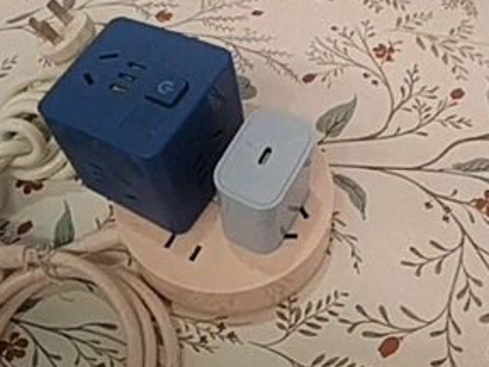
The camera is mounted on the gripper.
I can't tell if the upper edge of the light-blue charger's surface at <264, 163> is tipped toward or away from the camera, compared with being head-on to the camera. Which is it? Away from the camera.
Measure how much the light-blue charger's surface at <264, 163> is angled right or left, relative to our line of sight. 0°.
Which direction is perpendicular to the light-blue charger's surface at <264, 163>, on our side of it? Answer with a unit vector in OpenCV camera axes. x=-0.03, y=-0.48, z=-0.88
